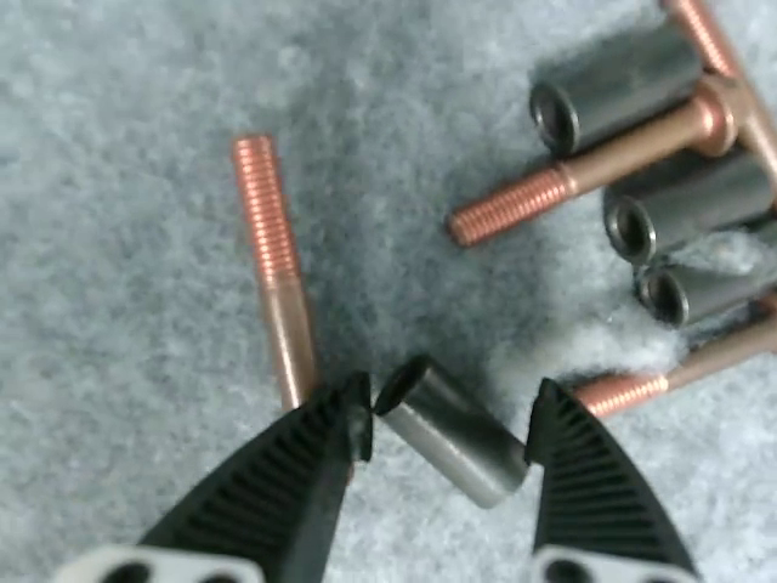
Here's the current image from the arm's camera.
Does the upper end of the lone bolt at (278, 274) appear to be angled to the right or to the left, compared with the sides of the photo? to the left
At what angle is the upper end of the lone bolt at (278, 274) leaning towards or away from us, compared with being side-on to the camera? 8 degrees towards us
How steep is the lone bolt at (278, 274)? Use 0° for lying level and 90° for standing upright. 3 degrees
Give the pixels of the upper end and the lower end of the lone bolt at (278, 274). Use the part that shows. (251, 136) and (303, 406)
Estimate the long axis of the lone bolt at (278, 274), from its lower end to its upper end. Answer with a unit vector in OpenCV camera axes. x=-0.15, y=-0.97, z=-0.19
